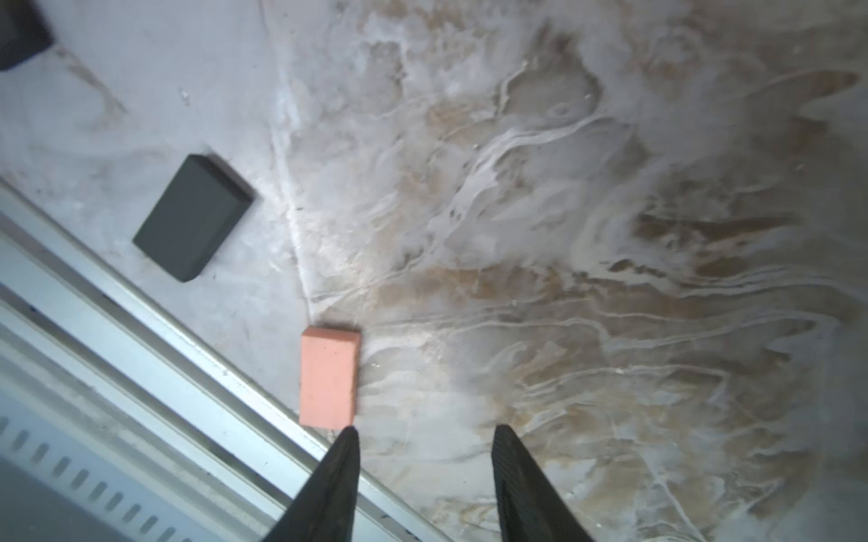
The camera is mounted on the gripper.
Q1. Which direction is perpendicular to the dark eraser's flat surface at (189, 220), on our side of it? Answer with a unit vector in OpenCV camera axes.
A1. [0.00, 0.28, -0.96]

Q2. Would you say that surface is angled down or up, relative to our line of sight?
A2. down

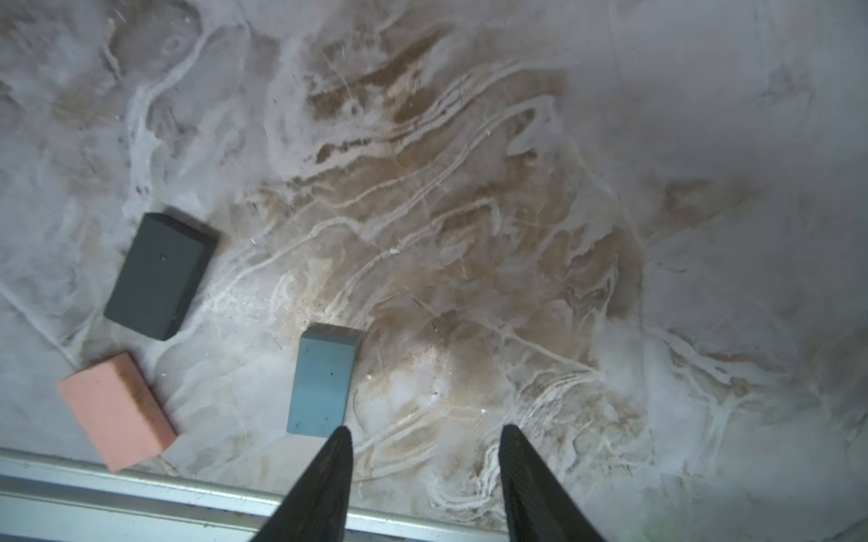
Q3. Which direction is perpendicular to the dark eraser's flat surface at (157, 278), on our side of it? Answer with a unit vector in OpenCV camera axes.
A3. [0.13, 0.19, -0.97]

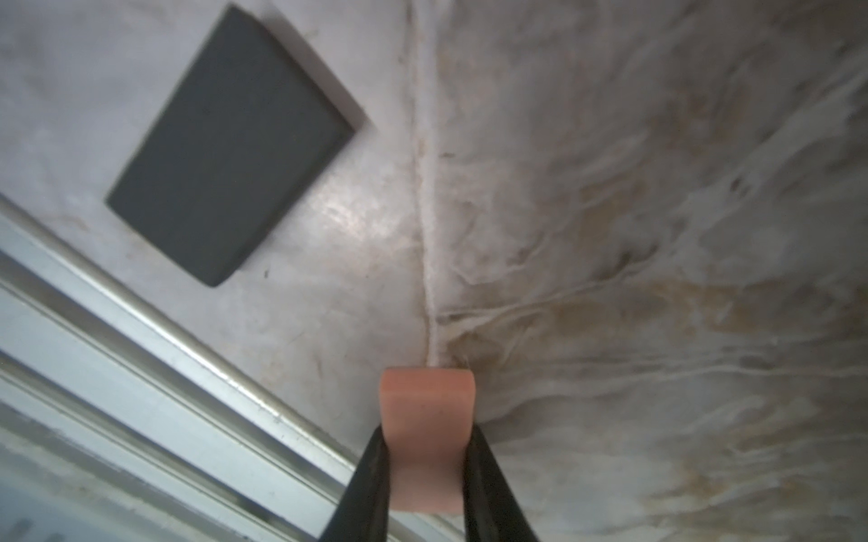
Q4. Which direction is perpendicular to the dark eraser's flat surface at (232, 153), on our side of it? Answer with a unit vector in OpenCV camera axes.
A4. [0.02, 0.41, -0.91]

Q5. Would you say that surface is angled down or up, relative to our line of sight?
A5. down

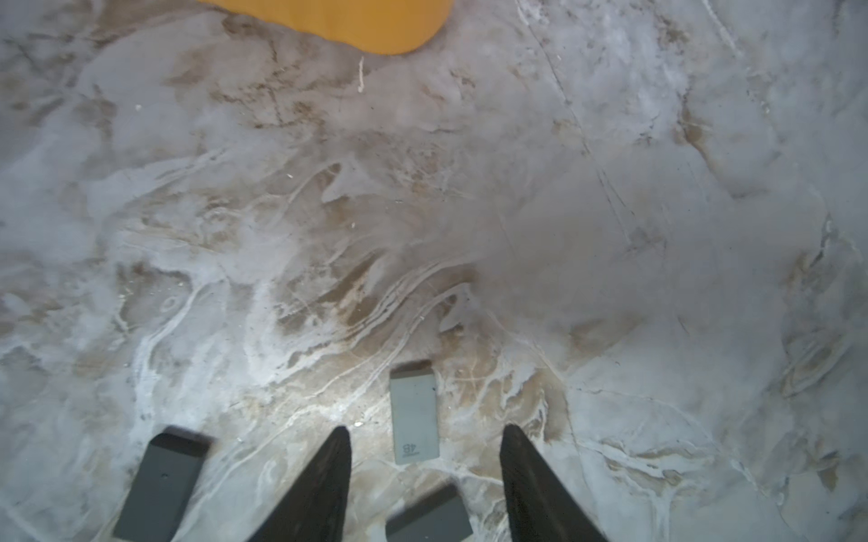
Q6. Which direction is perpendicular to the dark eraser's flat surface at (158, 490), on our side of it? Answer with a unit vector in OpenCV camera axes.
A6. [0.18, 0.03, -0.98]

